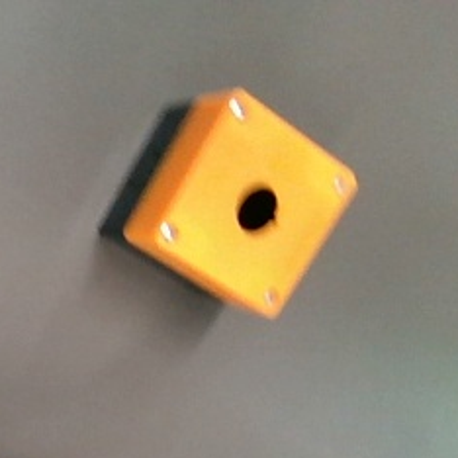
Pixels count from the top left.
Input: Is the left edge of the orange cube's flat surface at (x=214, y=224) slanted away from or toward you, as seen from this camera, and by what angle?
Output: 31 degrees toward
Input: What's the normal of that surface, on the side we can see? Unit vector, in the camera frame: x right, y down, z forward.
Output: [0.53, 0.06, -0.85]
